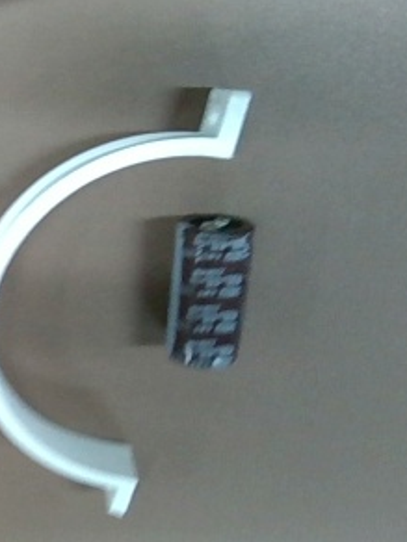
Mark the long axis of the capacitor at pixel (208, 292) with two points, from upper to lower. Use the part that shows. (214, 215) and (203, 368)
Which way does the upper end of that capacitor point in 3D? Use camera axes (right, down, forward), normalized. (0.04, -0.95, -0.31)
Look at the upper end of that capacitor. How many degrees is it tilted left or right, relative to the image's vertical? Right by 4°.
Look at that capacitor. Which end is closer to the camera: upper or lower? The upper end.
